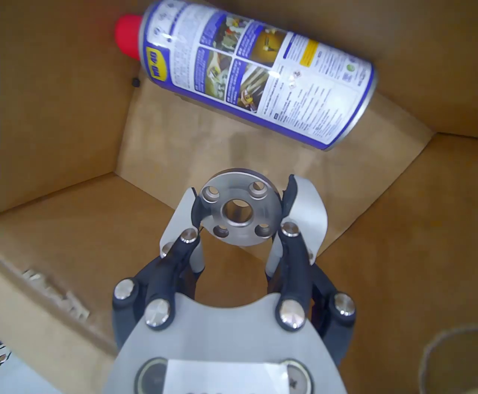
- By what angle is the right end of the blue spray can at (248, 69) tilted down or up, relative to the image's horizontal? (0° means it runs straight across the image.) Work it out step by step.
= Ends: right (363, 114); left (115, 28)
Result: 19 degrees down
